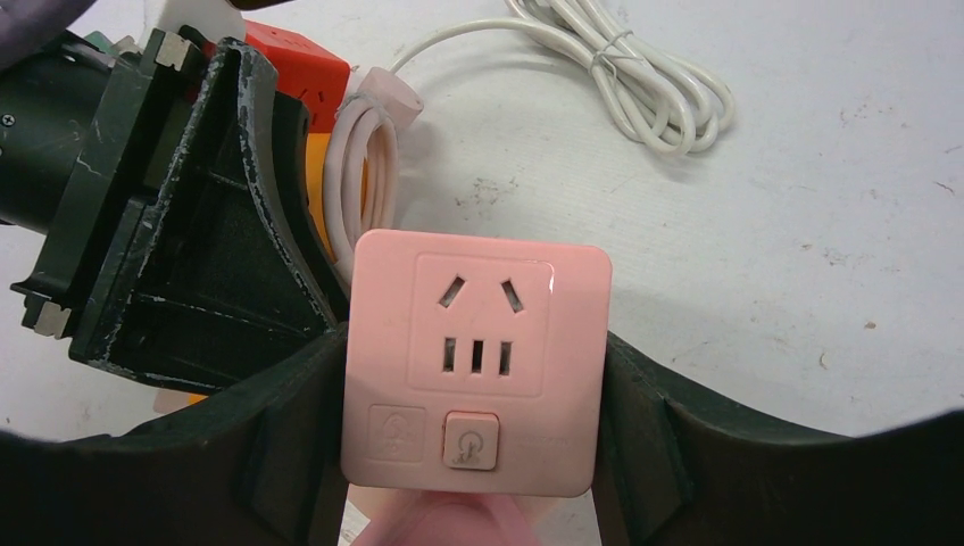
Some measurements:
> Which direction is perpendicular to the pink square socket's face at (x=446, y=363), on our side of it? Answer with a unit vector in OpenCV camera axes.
[0.04, -0.04, -1.00]
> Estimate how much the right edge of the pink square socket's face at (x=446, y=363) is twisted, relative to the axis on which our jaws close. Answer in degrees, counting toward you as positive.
-1
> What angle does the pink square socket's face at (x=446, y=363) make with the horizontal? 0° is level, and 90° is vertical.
24 deg
